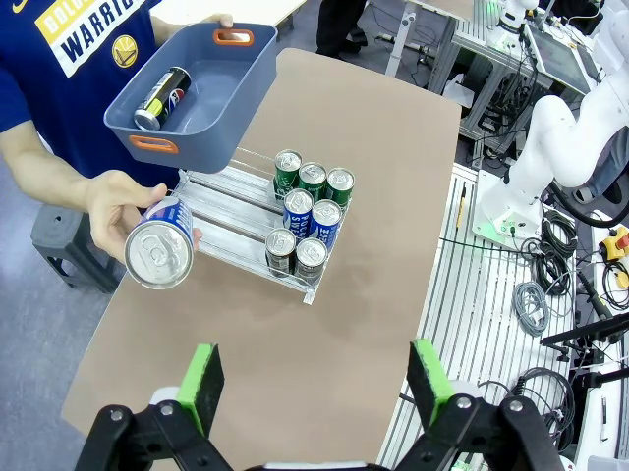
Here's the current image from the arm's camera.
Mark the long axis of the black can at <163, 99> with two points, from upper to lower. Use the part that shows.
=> <186, 70> and <141, 129>
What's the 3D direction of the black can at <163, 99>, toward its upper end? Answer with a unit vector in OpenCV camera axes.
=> x=0.27, y=-0.86, z=0.44
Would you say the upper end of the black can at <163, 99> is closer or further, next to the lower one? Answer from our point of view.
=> Further.
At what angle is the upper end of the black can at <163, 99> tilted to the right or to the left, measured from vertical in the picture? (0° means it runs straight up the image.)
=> 37 degrees to the right.
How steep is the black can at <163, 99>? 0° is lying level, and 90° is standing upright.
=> 1 degree.
